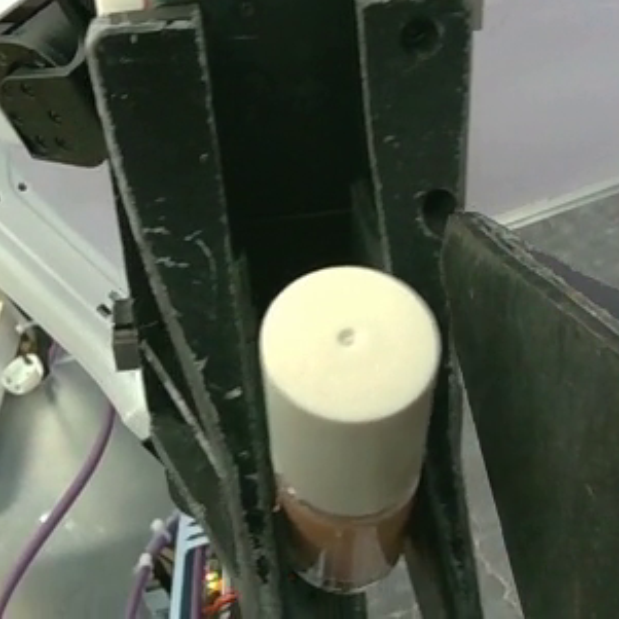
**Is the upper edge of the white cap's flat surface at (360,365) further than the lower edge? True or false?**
true

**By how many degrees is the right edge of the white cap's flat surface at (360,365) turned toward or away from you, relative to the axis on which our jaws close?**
toward me by 8 degrees

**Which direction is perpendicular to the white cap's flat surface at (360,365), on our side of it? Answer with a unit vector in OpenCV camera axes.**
(-0.04, -0.48, -0.87)

